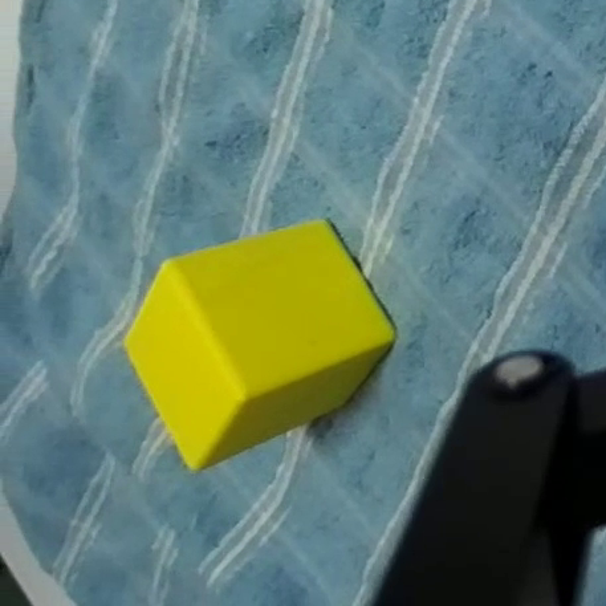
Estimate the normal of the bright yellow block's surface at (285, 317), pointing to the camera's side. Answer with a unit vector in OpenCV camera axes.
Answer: [0.28, -0.48, -0.83]
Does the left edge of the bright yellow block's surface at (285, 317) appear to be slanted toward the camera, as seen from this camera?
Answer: yes
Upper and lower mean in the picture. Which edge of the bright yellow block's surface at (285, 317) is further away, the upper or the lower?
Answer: upper
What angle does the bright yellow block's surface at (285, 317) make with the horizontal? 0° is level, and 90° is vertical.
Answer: 89 degrees
